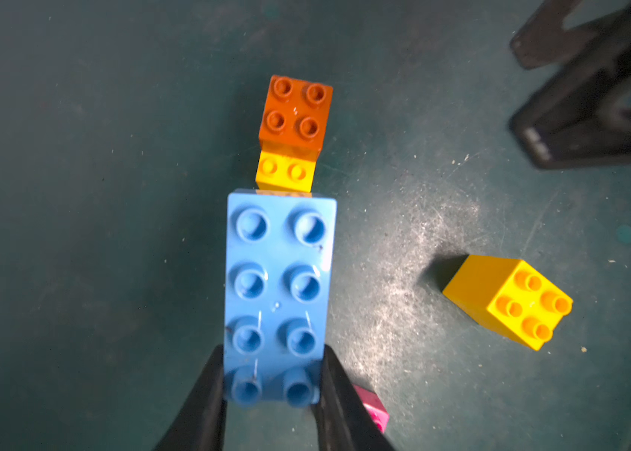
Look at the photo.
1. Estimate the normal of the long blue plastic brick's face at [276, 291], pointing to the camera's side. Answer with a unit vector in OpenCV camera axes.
(0.16, 0.13, -0.98)
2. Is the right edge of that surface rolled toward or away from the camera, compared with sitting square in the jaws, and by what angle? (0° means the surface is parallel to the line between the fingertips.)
0 degrees
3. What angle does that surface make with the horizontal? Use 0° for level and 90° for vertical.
10 degrees
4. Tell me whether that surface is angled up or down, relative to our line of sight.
down
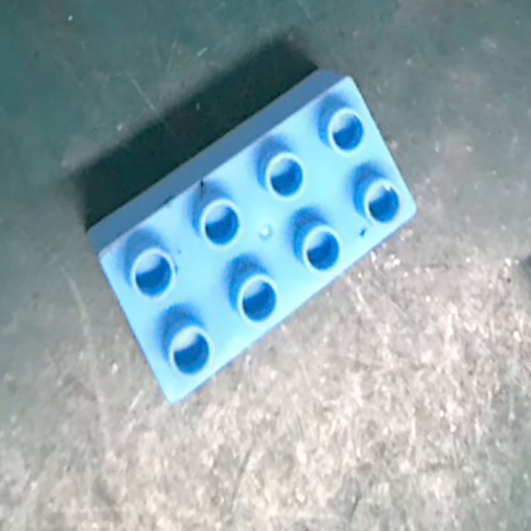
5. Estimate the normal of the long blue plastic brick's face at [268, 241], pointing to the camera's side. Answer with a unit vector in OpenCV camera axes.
(0.28, 0.20, -0.94)
